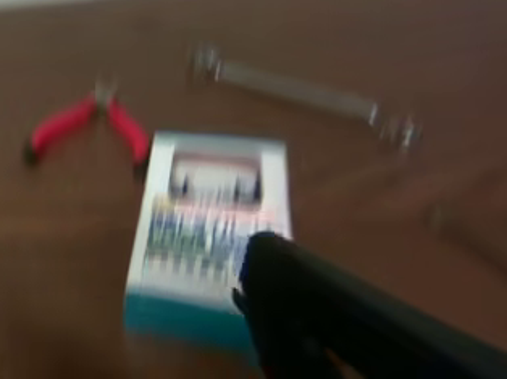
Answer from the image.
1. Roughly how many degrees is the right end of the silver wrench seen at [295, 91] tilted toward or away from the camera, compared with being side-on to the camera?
16 degrees toward
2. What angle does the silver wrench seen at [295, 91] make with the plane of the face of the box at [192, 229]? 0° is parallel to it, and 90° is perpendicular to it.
2 degrees
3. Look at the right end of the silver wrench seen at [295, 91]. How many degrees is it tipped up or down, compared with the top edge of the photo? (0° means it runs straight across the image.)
17 degrees down
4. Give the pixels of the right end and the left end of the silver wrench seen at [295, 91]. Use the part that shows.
[423, 129] and [189, 60]
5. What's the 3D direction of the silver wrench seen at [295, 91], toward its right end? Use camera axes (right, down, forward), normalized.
[0.88, 0.40, -0.27]
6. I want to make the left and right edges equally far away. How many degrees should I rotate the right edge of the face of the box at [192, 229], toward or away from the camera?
turn it 2 degrees toward the camera
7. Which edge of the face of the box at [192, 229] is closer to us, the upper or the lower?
lower
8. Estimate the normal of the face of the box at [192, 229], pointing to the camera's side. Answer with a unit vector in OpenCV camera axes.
[0.08, -0.74, -0.67]
